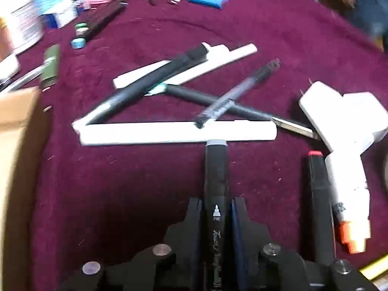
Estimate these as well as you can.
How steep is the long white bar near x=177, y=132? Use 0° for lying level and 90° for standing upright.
1 degree
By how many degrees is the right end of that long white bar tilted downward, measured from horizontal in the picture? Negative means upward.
-2
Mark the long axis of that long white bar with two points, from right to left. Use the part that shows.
x=276, y=130 and x=79, y=136
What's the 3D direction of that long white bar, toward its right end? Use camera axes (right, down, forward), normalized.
x=1.00, y=-0.03, z=0.04
